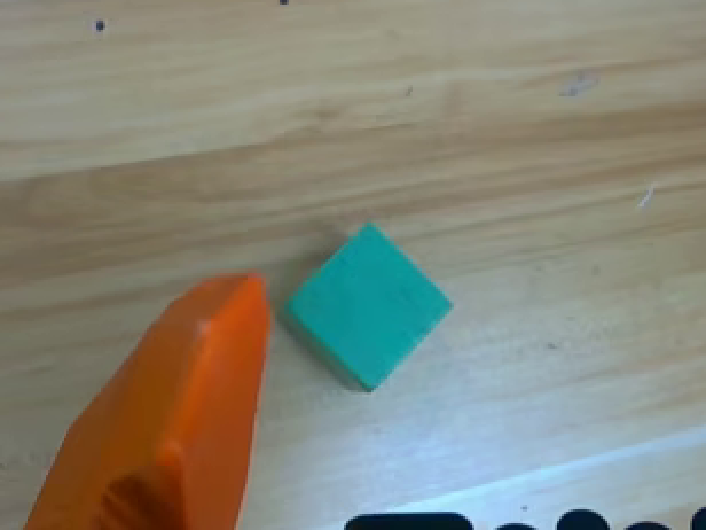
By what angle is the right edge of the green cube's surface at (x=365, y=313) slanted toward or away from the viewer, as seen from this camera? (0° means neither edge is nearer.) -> 8 degrees away.
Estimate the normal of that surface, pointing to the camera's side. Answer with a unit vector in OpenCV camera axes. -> (0.13, -0.13, -0.98)
